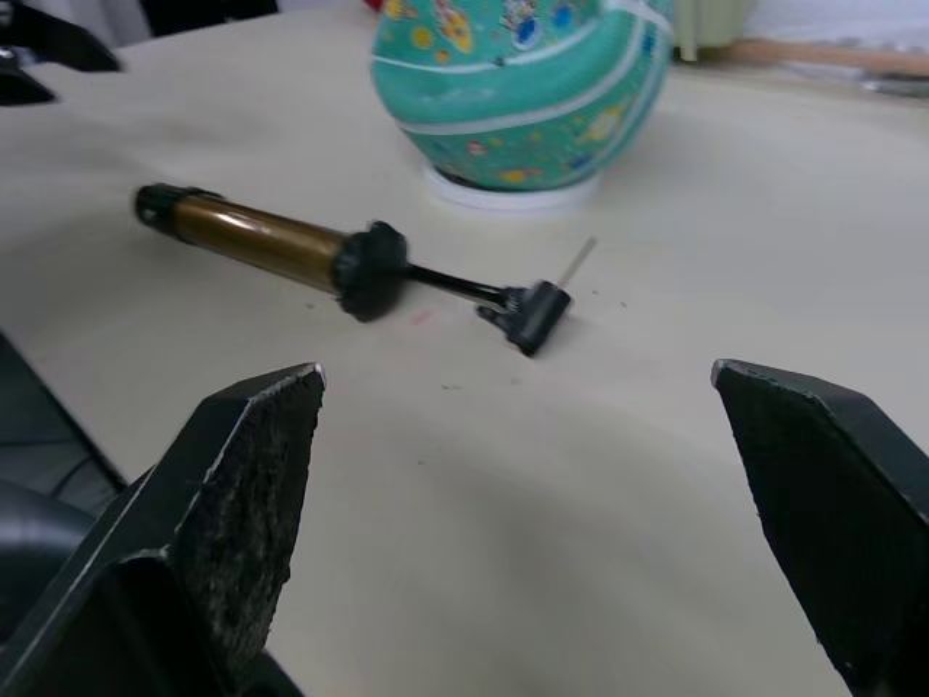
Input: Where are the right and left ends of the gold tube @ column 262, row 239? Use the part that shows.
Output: column 342, row 265 and column 174, row 211
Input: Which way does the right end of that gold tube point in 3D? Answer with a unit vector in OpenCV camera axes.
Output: [0.83, 0.30, -0.47]
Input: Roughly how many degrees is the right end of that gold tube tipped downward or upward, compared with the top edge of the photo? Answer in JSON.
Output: {"direction": "down", "degrees": 18}
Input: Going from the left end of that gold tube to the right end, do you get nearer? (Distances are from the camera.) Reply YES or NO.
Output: YES
